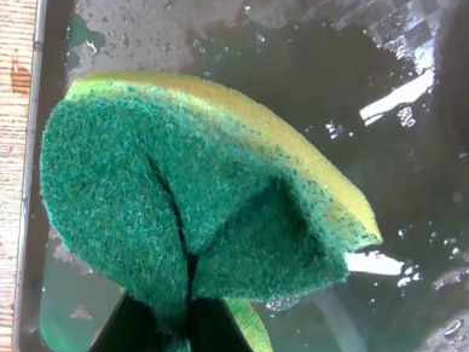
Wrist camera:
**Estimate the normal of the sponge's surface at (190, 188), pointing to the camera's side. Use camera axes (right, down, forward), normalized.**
[0.08, 0.20, -0.98]

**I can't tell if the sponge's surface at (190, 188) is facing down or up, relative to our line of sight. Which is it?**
down

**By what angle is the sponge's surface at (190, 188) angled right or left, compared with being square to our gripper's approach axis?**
4 deg left

